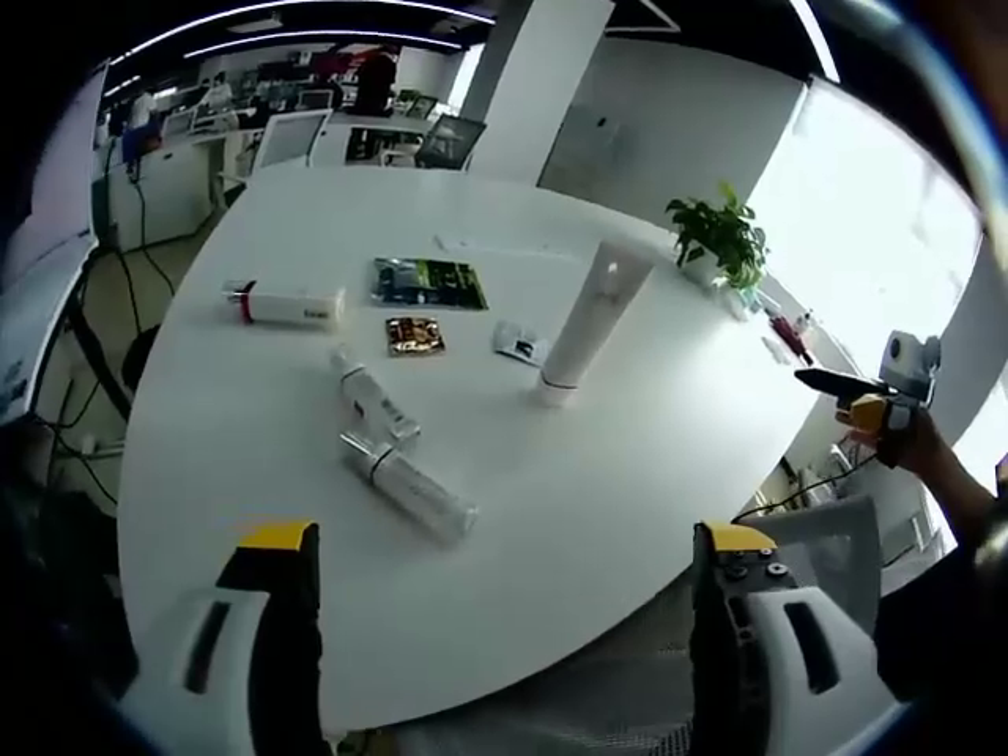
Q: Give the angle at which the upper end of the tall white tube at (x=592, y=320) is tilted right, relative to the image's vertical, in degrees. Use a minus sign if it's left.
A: 30
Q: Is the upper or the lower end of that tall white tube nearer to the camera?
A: upper
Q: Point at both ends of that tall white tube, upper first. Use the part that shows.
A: (x=633, y=248) and (x=550, y=391)
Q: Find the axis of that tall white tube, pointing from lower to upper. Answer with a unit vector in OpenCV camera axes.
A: x=0.32, y=-0.68, z=-0.66
